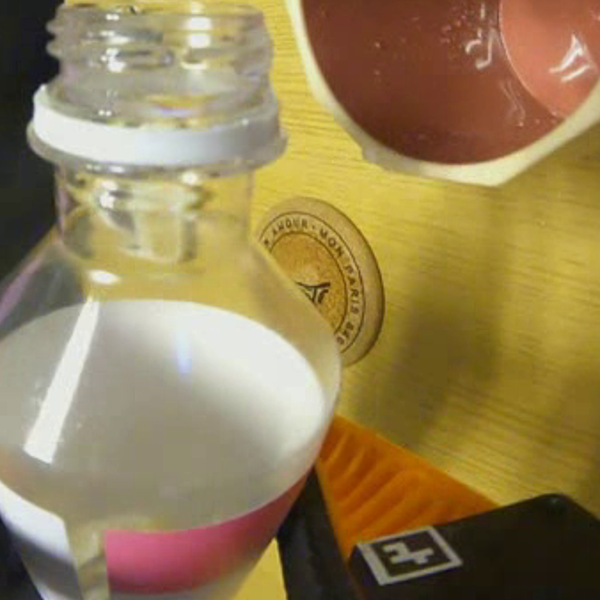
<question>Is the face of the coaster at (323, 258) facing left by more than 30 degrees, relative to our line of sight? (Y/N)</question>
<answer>Y</answer>
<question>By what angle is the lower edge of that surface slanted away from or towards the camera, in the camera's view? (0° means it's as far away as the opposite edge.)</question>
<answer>4 degrees away</answer>
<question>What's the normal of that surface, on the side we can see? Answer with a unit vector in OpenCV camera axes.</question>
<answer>(-0.71, 0.10, -0.69)</answer>
